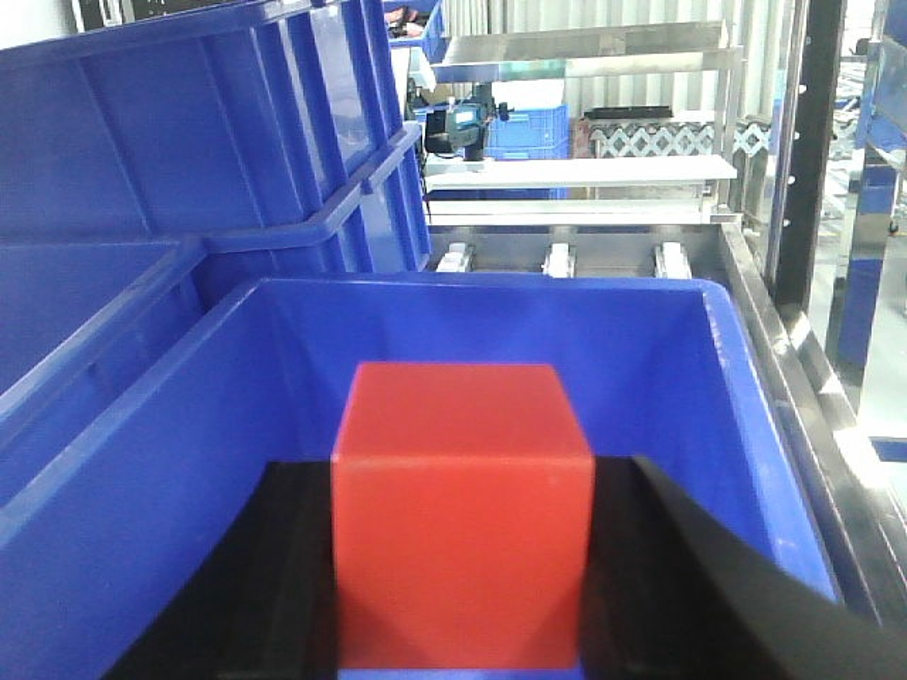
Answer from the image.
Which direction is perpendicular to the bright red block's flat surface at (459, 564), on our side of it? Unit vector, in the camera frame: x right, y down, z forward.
x=0.09, y=0.35, z=-0.93
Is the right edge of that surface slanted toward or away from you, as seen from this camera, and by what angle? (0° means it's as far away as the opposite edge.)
away from me by 7 degrees
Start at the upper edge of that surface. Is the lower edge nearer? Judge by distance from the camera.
no
